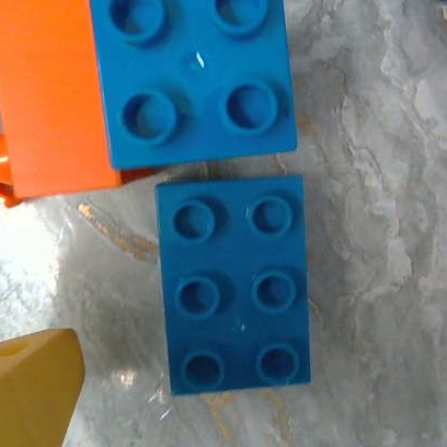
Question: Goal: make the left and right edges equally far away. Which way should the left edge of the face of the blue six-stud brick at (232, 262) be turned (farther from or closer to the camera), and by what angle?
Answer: Turn it 1 degree closer to the camera.

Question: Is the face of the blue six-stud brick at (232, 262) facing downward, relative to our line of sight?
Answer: Yep.

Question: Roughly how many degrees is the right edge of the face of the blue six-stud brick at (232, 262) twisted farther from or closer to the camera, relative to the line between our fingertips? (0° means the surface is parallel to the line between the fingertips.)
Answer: 5 degrees farther from the camera.

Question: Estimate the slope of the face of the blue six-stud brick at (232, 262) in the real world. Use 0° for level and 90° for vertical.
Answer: 0 degrees.

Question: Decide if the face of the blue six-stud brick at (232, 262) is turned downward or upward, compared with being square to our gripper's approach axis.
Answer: Upward.

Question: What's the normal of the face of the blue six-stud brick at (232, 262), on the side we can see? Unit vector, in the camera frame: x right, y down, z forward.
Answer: (-0.04, 0.17, -0.99)

